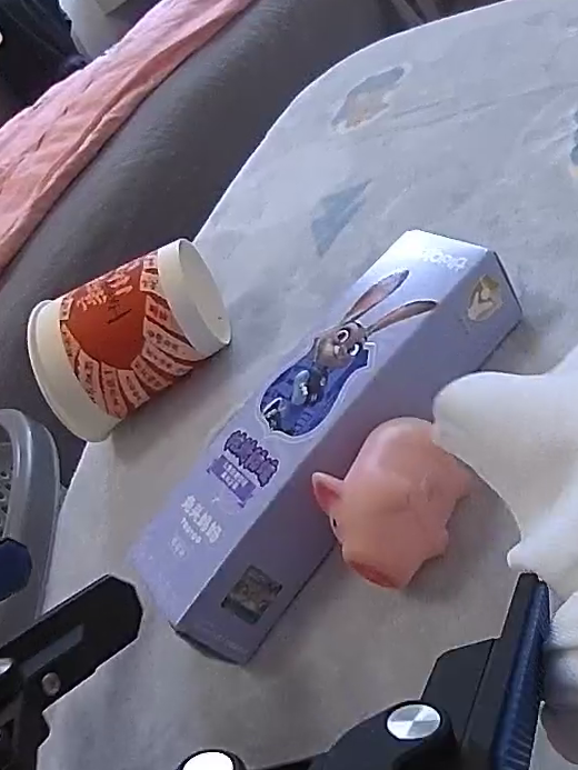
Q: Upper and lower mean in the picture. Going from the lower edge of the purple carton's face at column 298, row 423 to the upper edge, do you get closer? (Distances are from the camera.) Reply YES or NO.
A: NO
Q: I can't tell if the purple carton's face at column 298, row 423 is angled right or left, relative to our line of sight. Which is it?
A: Left
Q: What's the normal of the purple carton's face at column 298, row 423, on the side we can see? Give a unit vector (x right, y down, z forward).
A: (-0.56, -0.61, -0.57)
